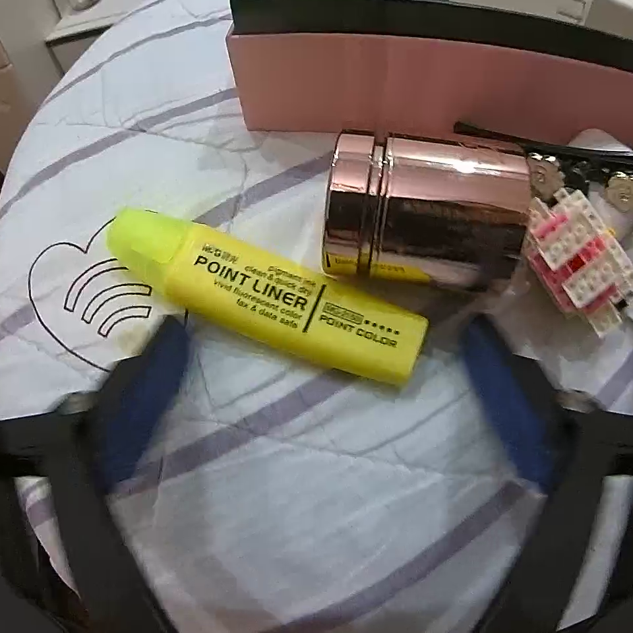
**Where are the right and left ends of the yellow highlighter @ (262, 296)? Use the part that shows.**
(417, 356) and (111, 224)

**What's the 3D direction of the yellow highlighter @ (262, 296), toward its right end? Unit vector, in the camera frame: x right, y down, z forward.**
[0.92, 0.37, -0.12]

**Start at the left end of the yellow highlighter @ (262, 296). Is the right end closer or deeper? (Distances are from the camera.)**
Closer

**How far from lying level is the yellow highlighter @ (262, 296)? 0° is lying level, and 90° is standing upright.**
2°

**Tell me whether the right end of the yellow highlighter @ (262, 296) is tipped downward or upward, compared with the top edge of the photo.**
Down

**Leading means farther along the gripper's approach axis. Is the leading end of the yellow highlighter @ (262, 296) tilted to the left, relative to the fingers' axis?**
Yes

